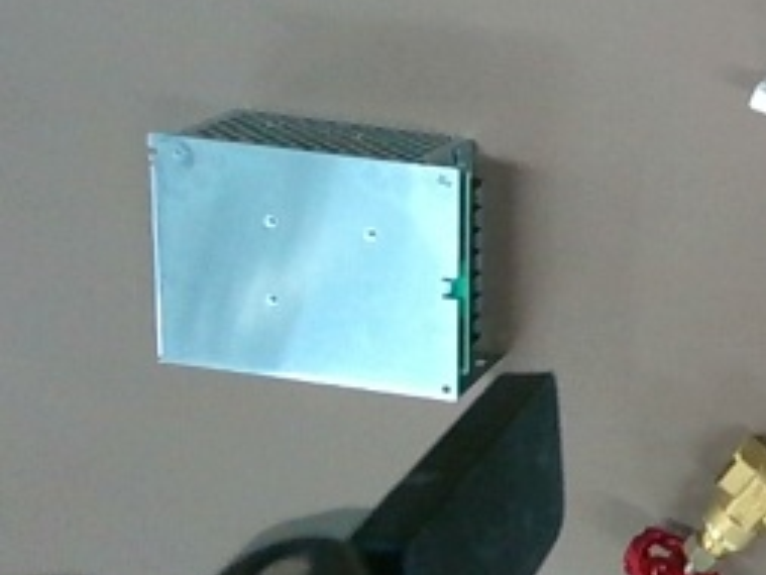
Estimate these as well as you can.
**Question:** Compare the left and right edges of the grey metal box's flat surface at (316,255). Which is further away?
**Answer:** left

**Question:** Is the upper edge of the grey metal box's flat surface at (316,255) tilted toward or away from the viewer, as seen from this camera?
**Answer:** toward

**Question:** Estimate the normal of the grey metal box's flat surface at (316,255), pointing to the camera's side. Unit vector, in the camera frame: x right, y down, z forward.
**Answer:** (-0.51, 0.36, -0.79)

